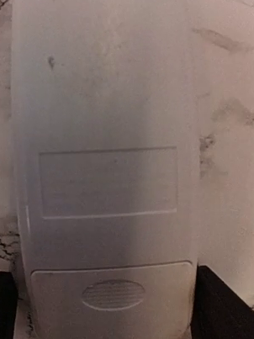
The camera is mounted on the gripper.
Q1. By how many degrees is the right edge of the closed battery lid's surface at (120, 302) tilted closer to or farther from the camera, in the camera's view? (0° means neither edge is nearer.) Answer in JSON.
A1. {"direction": "farther", "degrees": 6}

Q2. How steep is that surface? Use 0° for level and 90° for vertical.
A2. 1 degree

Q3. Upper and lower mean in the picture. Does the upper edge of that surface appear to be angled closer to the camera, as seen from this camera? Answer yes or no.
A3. yes

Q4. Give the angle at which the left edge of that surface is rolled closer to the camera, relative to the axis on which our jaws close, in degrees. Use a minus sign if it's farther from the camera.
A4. 1

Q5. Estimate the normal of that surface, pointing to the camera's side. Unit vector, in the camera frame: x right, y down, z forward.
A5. [0.12, 0.14, -0.98]

